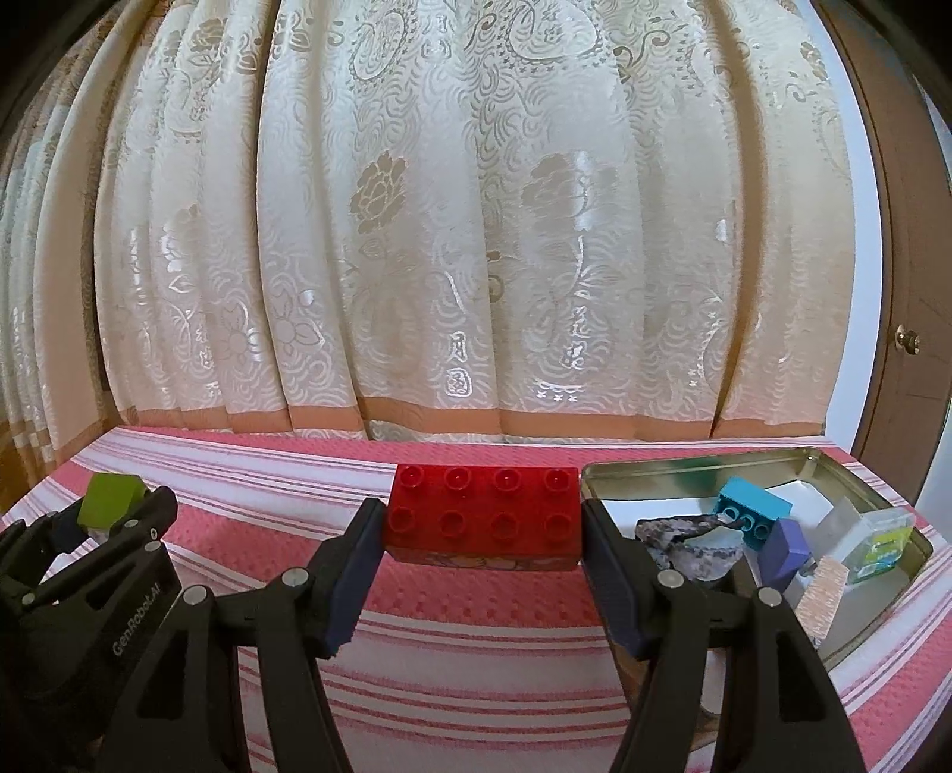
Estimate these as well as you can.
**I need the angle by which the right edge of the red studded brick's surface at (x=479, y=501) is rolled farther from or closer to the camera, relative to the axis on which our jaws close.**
Closer by 3 degrees

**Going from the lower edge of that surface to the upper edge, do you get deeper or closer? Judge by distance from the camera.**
Deeper

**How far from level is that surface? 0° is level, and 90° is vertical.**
31 degrees

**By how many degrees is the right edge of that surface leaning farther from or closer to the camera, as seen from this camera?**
Closer by 3 degrees

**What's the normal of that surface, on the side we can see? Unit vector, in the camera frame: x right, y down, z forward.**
[-0.05, -0.65, -0.76]

